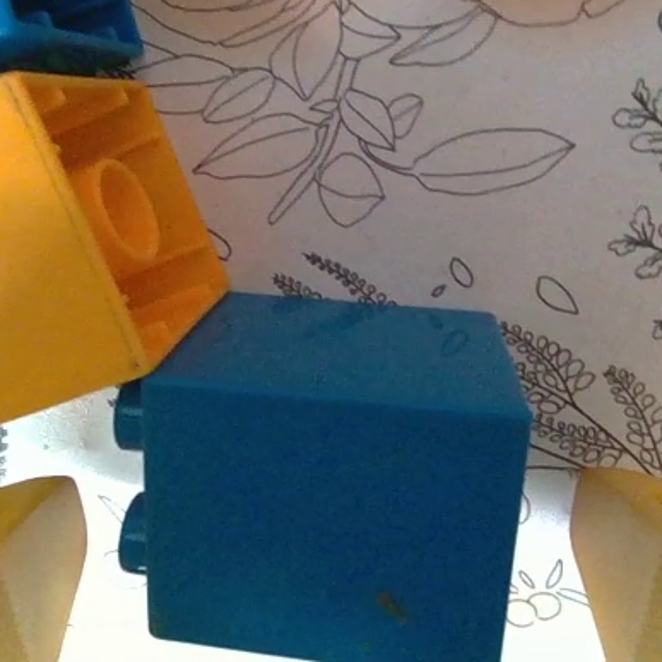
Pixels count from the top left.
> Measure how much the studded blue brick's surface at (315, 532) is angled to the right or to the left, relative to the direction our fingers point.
8 degrees left
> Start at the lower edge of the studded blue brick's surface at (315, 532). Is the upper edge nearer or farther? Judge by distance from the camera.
Nearer
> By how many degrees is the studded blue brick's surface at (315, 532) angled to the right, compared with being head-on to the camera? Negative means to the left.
-10
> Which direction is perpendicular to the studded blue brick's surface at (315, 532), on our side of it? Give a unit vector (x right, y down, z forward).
[-0.12, 0.33, -0.94]
